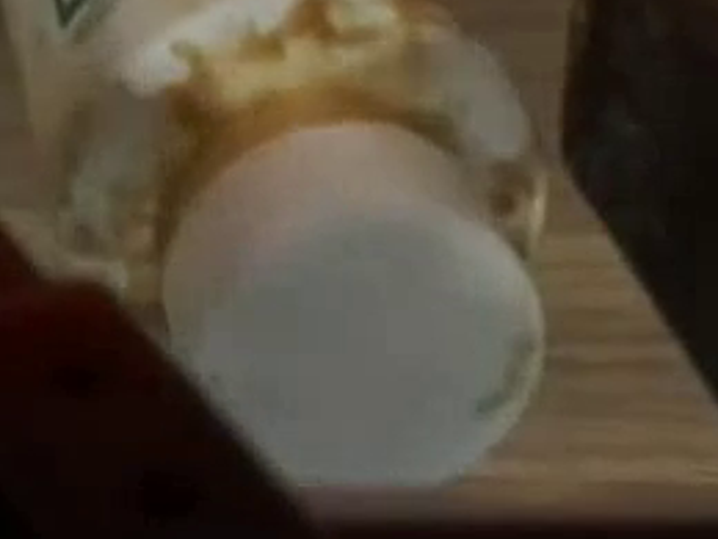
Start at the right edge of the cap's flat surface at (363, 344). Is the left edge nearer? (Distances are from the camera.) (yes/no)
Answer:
yes
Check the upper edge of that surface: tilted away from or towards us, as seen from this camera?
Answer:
towards
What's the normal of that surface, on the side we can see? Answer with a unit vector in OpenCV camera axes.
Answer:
[0.21, 0.47, -0.85]
